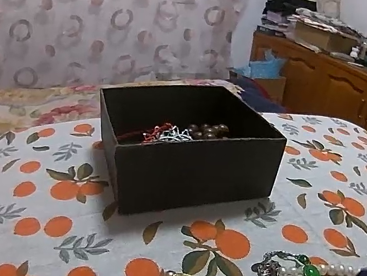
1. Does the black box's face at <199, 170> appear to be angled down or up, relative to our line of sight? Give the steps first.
Normal (right, down, forward): x=0.30, y=0.46, z=-0.84
Result: down
